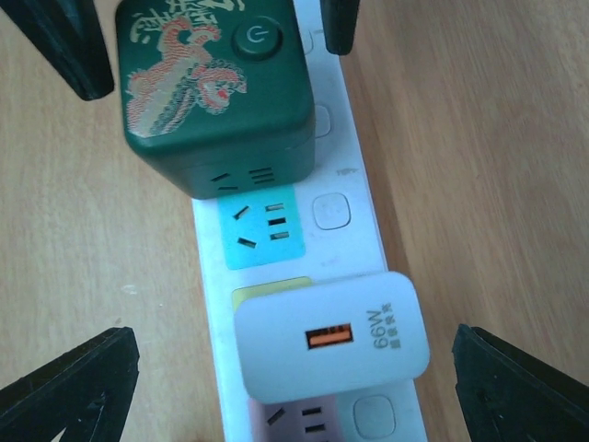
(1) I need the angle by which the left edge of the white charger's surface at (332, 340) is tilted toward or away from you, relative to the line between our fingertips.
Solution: away by 3°
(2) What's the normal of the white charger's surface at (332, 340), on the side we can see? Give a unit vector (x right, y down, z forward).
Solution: (-0.05, -0.15, -0.99)
